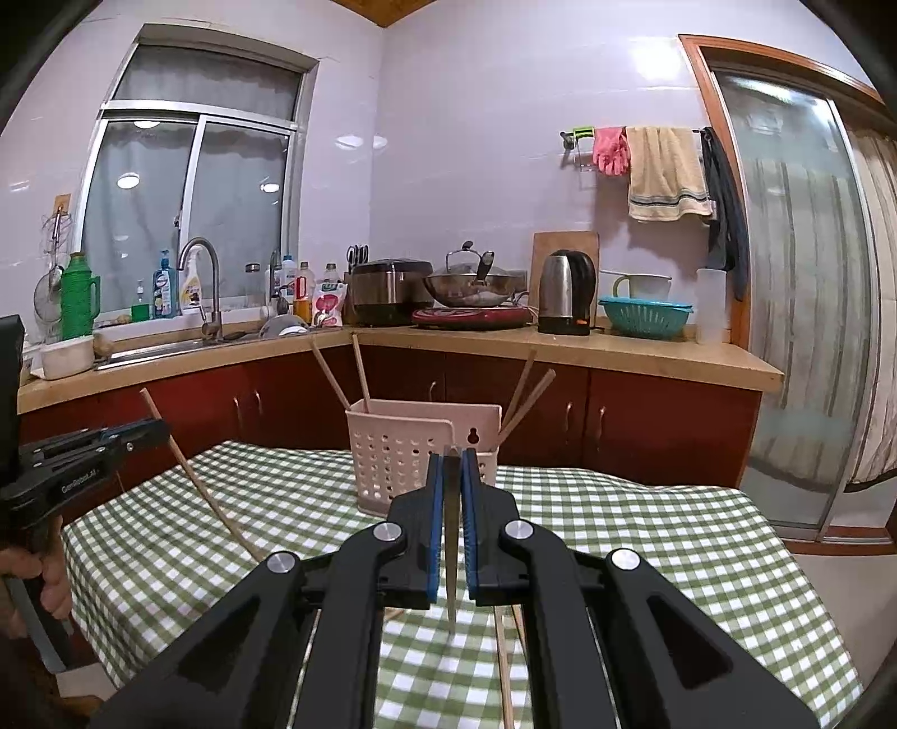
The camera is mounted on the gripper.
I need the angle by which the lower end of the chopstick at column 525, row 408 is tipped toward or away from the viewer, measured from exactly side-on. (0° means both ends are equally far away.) 36 degrees away from the viewer
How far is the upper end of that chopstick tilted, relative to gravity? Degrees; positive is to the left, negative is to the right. -30
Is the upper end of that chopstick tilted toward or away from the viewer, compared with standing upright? toward the viewer
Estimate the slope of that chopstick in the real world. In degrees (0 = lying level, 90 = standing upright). 54 degrees
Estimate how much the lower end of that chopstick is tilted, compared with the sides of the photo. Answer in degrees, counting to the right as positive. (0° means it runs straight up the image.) -38
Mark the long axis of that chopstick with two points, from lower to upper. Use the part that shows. column 494, row 445 and column 554, row 370
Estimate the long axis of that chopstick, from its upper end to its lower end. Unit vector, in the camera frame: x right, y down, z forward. [-0.38, 0.71, 0.59]
